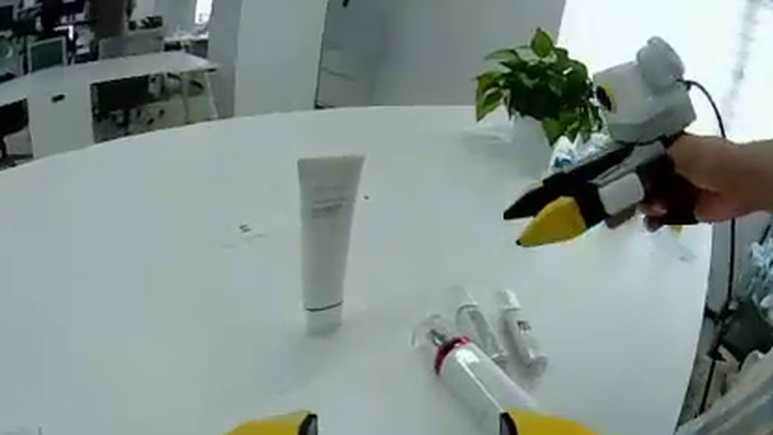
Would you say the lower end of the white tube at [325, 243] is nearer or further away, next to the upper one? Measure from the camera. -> further away
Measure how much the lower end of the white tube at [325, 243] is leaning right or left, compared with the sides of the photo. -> left by 3 deg
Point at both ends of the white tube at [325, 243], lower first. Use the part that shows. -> [322, 334] and [331, 152]
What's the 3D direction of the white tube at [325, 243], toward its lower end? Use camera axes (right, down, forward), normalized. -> (-0.12, 0.90, 0.42)
